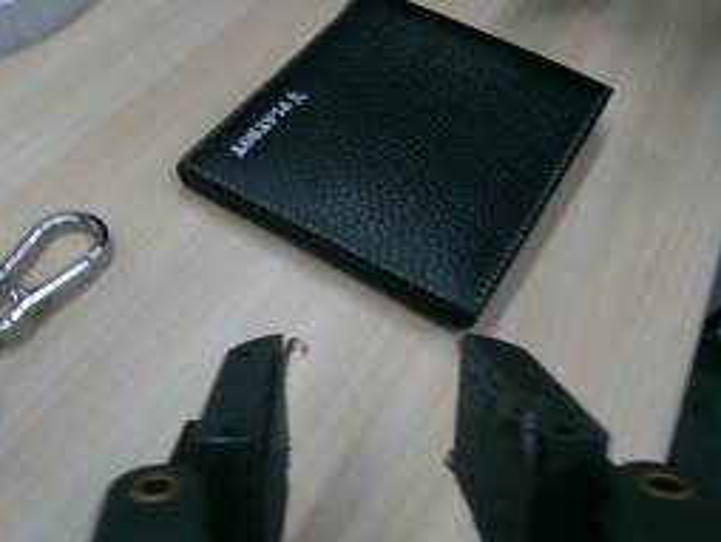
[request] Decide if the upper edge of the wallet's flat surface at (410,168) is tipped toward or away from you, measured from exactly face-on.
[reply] Away.
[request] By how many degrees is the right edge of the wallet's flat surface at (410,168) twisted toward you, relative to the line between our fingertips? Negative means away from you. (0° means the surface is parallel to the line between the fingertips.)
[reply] -5
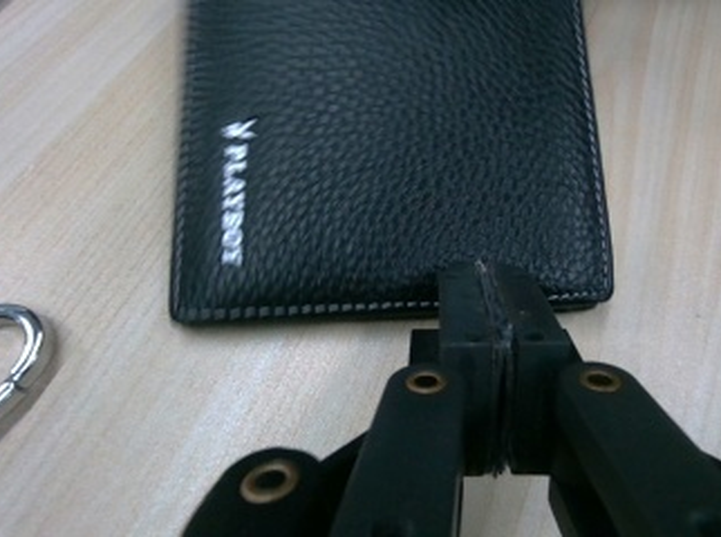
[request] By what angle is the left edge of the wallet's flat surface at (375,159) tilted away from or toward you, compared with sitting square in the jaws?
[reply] Toward by 6 deg.
